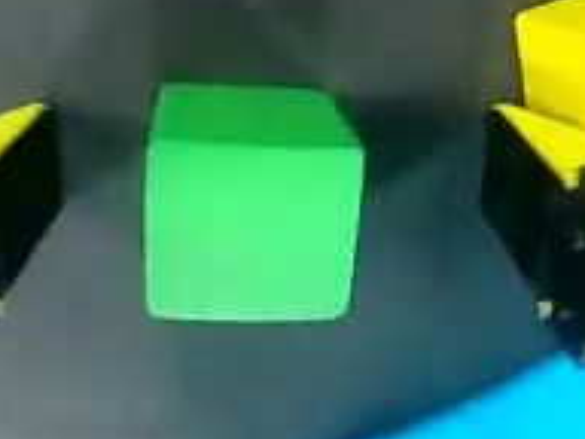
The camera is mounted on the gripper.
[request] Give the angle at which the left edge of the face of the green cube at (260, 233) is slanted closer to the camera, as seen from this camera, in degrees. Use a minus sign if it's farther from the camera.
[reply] 3
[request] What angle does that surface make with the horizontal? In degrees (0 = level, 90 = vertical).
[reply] 2 degrees.
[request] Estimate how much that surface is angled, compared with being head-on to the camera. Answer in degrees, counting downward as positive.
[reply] 28
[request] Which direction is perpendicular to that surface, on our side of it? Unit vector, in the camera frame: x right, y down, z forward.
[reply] x=0.10, y=0.45, z=-0.89
